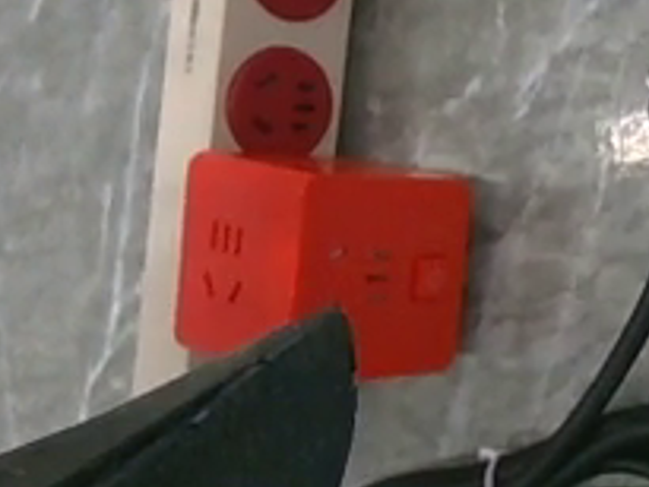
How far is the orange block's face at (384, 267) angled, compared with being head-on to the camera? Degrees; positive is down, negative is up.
13
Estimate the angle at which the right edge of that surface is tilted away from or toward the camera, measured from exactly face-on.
36° away
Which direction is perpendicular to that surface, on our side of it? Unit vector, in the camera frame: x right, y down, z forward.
(0.54, 0.16, -0.82)
